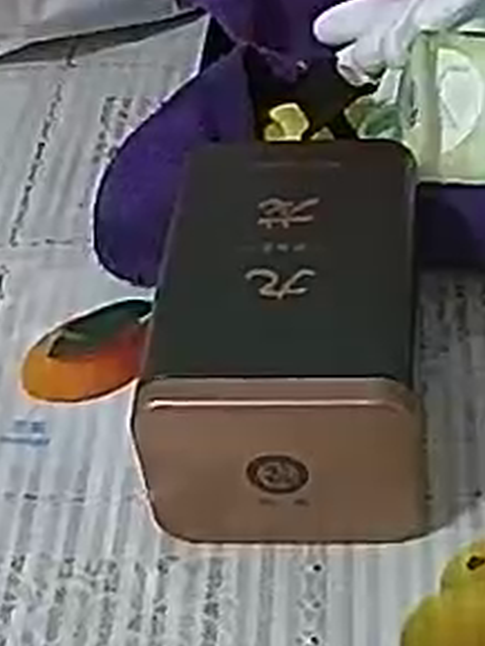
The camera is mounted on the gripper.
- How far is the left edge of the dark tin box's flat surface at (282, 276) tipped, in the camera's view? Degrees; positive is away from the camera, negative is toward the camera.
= 8
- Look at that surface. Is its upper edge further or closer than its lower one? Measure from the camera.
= Further
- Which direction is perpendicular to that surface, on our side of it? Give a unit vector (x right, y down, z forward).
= [-0.12, -0.71, -0.70]
